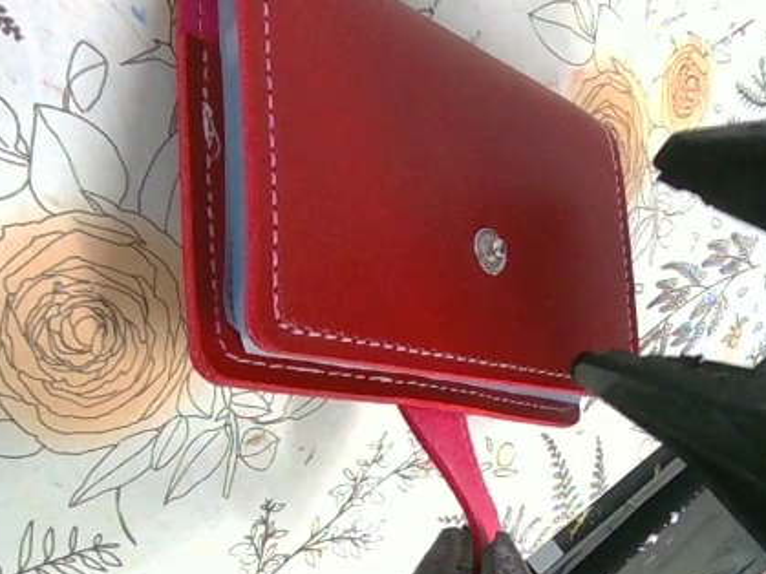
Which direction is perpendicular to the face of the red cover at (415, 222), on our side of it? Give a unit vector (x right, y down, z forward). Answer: x=0.66, y=-0.24, z=-0.72
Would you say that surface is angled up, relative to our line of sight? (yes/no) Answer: yes
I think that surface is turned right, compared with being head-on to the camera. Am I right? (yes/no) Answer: yes
